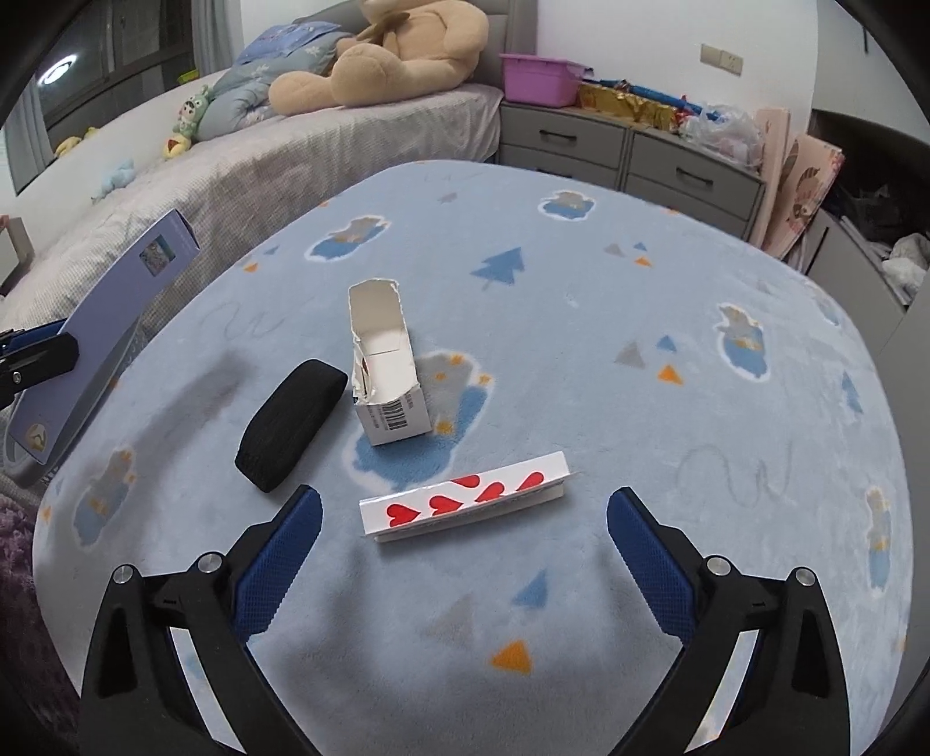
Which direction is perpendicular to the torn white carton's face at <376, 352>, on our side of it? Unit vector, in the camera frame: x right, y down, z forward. [-0.03, -0.62, -0.78]
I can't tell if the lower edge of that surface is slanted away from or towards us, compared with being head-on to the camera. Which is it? Towards
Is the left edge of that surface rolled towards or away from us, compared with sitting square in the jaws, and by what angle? Away by 2 degrees
